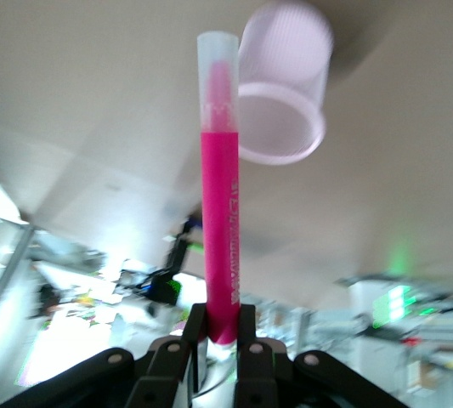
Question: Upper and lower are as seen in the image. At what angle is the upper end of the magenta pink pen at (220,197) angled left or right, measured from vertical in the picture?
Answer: 1 deg left

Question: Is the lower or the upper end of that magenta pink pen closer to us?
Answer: The upper end

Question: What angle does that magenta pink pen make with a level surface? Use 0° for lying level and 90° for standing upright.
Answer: 48 deg

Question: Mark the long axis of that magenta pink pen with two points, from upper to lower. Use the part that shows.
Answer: (217,32) and (224,359)

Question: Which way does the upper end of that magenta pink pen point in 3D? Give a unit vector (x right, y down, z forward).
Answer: x=-0.02, y=-0.97, z=-0.25

